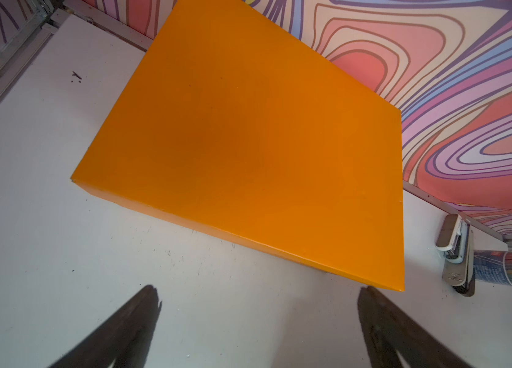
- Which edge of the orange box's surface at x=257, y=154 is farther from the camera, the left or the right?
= right
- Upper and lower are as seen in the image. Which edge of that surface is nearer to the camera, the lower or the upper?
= lower
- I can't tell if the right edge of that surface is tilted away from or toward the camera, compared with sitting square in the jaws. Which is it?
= away
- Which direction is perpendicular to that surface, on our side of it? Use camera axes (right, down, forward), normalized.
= x=0.39, y=-0.22, z=-0.89
